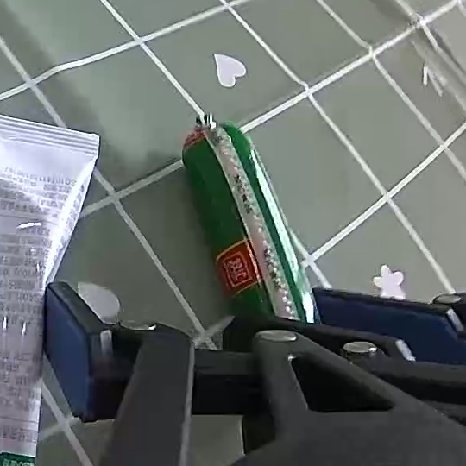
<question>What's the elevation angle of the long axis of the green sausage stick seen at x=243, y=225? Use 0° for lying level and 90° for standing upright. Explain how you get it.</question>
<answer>Ends: upper x=205, y=115; lower x=276, y=336
Axis, lower to upper (right, down, forward): x=-0.31, y=-0.91, z=0.27
Up: x=0.39, y=-0.41, z=-0.83
Result: 2 degrees</answer>
